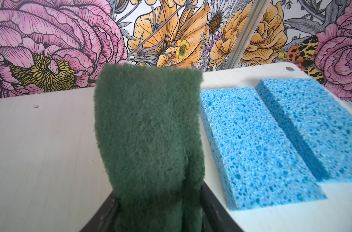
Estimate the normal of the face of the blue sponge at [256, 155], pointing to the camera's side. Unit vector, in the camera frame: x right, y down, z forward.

[0.11, -0.58, -0.81]

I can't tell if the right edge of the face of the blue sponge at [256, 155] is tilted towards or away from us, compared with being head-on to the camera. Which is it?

Away.

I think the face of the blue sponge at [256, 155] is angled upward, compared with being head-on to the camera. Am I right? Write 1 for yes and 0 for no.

1

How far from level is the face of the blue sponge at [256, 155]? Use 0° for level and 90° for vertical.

0 degrees.

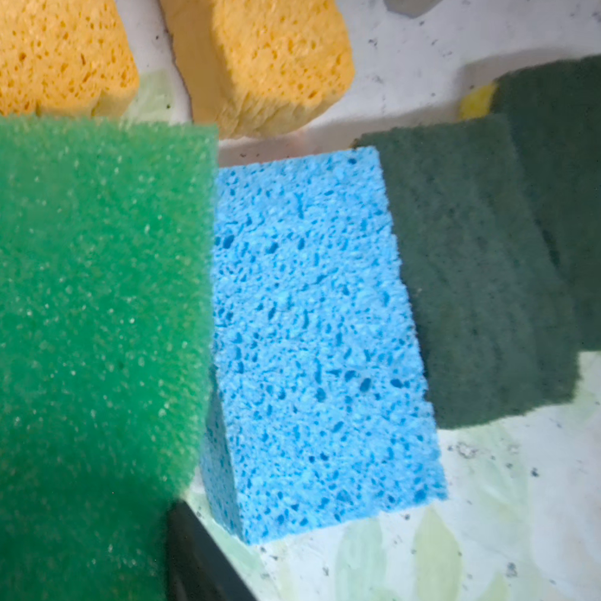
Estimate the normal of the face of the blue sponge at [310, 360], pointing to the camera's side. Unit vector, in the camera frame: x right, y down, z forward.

[0.57, -0.06, -0.82]

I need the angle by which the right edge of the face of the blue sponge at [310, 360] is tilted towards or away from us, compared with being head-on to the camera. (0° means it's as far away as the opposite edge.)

Away by 36 degrees.

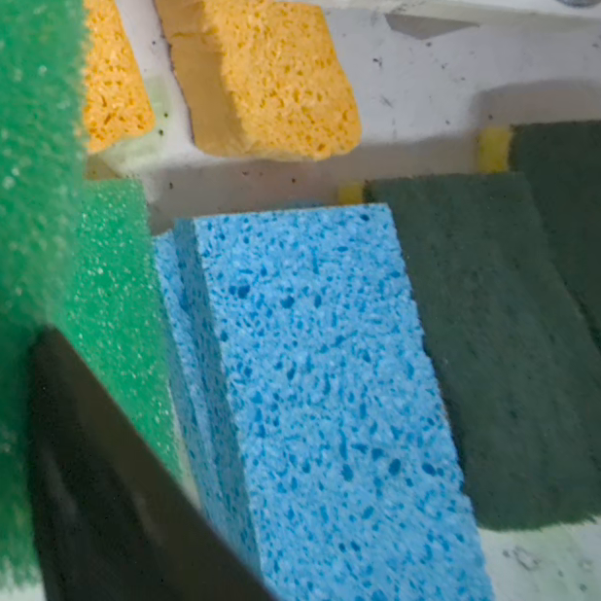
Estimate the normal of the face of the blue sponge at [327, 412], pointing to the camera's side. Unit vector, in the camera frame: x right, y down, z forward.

[0.60, 0.06, -0.80]

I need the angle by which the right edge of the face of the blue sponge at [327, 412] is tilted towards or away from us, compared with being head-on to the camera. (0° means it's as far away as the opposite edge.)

Away by 38 degrees.

